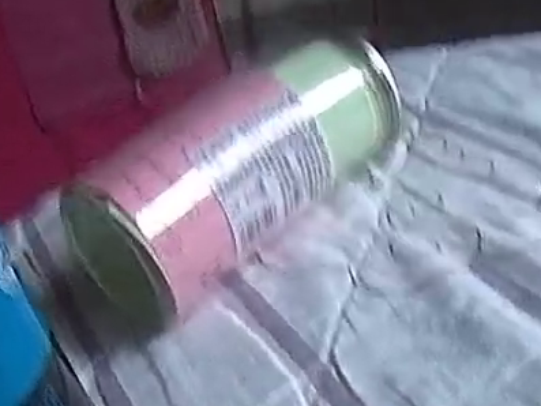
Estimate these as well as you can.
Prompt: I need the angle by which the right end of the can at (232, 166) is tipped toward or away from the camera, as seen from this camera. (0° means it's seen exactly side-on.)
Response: away by 29°

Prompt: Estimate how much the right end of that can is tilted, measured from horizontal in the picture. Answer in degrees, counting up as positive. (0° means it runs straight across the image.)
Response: 36

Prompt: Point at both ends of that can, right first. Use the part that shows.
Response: (386, 64) and (86, 278)

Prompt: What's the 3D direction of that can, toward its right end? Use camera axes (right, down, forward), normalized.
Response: (0.71, -0.53, 0.47)

